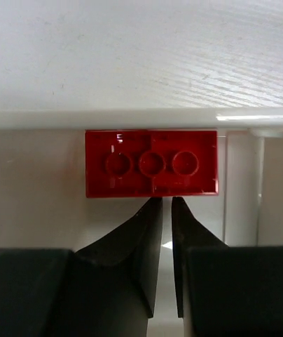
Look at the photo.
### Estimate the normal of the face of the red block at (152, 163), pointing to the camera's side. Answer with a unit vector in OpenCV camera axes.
x=-0.10, y=0.04, z=-0.99

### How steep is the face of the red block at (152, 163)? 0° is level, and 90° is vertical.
8 degrees

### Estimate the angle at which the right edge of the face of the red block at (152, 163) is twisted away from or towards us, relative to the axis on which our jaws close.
3 degrees away

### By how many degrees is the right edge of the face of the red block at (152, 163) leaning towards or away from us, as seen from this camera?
3 degrees towards

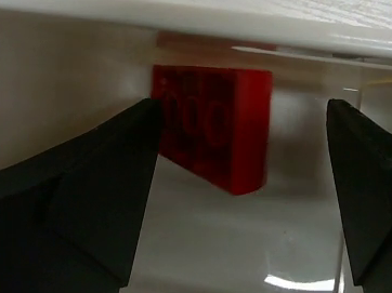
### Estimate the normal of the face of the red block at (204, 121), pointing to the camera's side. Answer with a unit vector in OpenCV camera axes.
x=-0.84, y=0.06, z=-0.54

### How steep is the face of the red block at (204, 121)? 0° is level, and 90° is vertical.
50 degrees

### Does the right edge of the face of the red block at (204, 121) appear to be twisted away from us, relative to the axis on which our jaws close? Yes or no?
no

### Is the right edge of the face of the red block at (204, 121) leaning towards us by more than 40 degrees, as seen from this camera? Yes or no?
yes

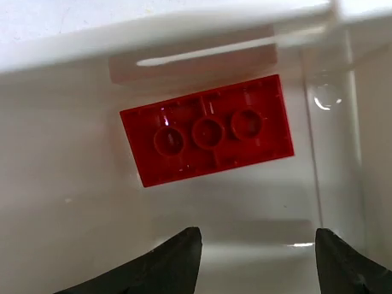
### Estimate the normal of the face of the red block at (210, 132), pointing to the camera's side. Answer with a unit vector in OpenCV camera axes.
x=-0.26, y=0.16, z=-0.95

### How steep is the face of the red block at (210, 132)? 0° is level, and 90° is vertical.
2 degrees

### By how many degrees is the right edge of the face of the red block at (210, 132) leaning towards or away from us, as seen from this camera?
13 degrees towards

